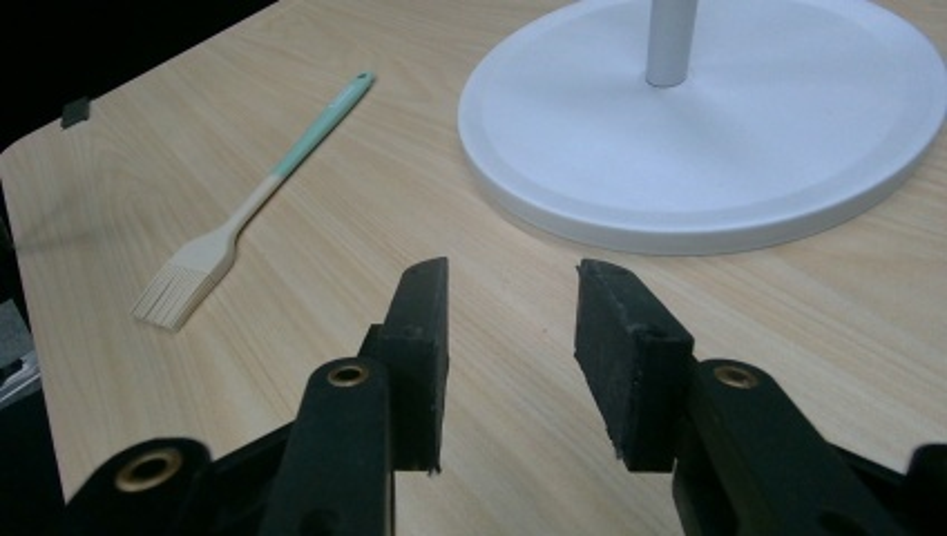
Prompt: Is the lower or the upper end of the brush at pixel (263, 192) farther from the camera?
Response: Upper

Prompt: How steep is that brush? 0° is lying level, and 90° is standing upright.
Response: 0°

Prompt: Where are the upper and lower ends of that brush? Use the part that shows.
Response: (369, 72) and (148, 324)

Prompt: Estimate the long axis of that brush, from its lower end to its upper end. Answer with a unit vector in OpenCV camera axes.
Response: (0.38, -0.77, 0.52)

